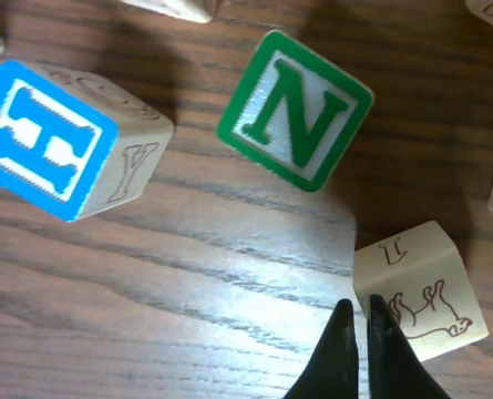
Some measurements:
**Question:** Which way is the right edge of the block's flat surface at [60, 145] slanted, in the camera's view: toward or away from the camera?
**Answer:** toward

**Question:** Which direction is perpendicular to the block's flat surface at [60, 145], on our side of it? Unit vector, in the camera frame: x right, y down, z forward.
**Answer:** x=-0.28, y=0.21, z=-0.94

